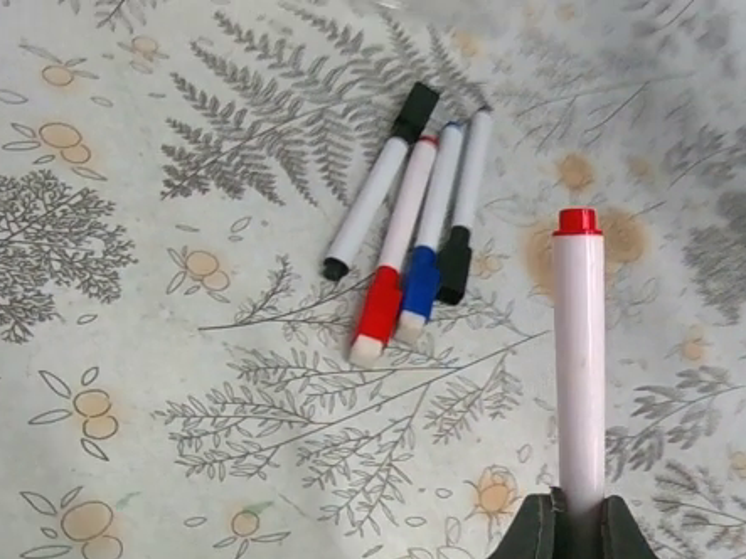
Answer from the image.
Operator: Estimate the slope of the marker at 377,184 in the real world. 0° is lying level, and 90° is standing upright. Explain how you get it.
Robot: Ends: upper 428,87; lower 327,279
Axis, lower to upper (right, down, forward): [0.38, -0.77, 0.51]
Up: [0.27, -0.46, -0.85]
Result: 1 degree.
